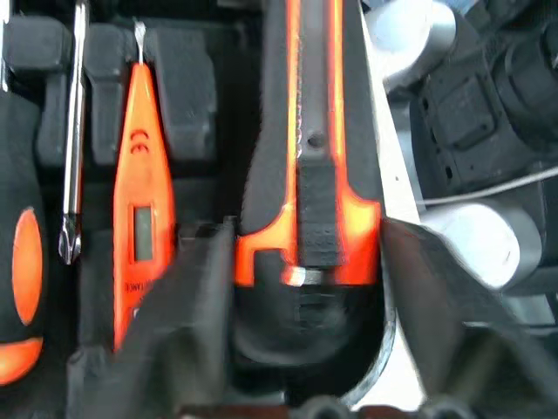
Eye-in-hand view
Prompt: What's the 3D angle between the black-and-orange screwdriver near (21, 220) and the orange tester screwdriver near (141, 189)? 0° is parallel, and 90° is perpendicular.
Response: 7 degrees.

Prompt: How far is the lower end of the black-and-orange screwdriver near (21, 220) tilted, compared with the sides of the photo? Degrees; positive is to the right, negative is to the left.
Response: 2

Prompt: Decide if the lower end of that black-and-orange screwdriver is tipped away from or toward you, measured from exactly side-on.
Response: Toward me.

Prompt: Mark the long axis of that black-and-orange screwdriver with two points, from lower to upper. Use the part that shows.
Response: (25, 379) and (16, 62)

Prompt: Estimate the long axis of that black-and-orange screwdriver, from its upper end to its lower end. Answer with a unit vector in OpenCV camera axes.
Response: [0.22, 0.94, -0.25]

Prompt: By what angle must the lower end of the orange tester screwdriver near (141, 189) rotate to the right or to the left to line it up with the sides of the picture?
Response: Turn it to the right by 1 degree.

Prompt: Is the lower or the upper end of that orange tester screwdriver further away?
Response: The upper end.

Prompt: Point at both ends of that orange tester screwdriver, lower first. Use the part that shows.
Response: (138, 347) and (145, 24)

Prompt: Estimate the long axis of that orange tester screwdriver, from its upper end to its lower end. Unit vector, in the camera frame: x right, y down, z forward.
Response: [0.10, 0.95, -0.31]

